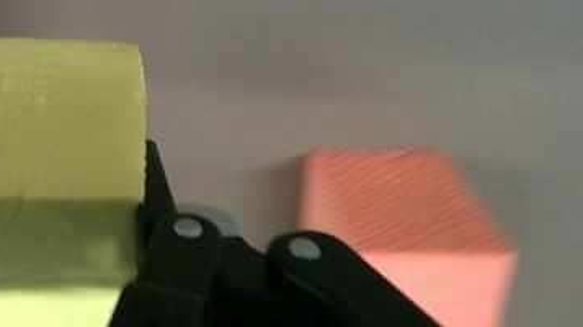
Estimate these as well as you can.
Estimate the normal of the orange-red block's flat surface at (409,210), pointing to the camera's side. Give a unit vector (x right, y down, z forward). [0.12, -0.74, -0.66]
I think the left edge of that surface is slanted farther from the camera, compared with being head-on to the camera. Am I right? nope
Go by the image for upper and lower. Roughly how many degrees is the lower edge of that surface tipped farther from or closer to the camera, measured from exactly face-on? closer by 47°
